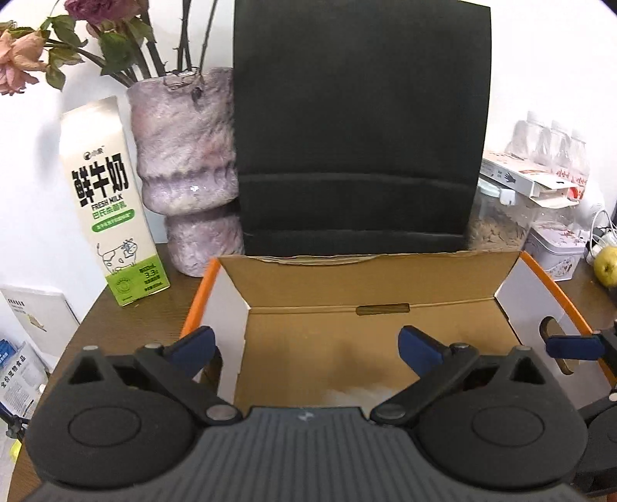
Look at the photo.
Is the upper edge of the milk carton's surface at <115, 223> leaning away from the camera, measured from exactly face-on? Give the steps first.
Normal (right, down, forward): (0.58, 0.42, -0.70)
Result: No
